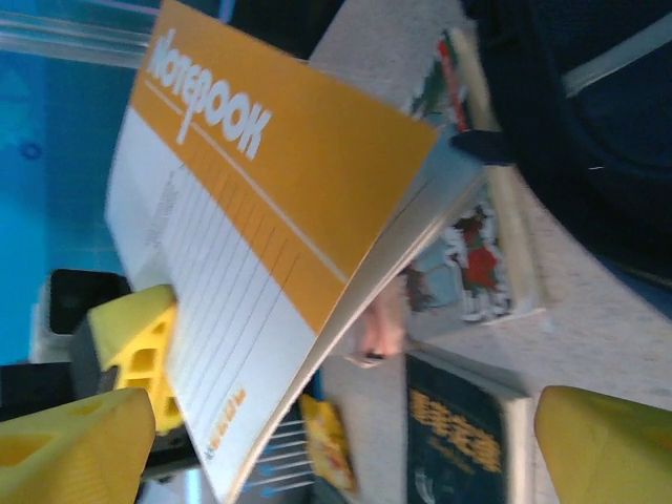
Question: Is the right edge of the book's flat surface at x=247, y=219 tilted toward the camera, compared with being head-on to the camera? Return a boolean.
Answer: true

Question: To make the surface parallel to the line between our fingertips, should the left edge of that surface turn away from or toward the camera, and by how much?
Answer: turn it toward the camera by 43 degrees

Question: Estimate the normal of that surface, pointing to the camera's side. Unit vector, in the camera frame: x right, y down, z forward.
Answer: (-0.70, -0.11, -0.71)

